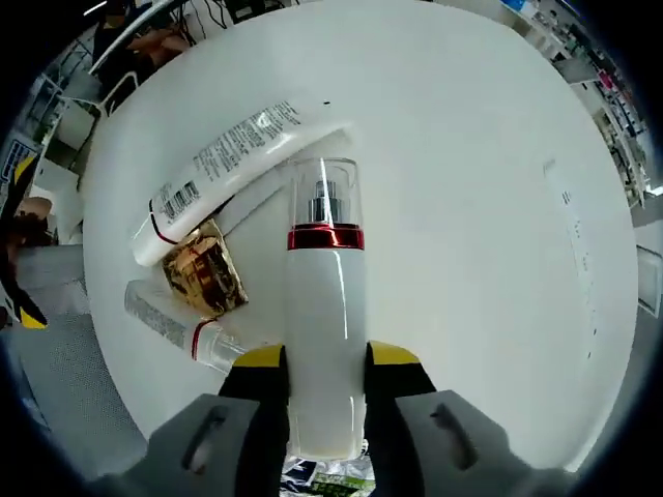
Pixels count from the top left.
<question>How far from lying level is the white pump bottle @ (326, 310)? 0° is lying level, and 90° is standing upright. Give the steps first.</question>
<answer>Ends: upper (328, 157); lower (324, 460)
Axis, lower to upper (right, down, forward): (0.01, -0.98, 0.21)
Up: (-0.06, -0.13, -0.99)
Result: 5 deg</answer>
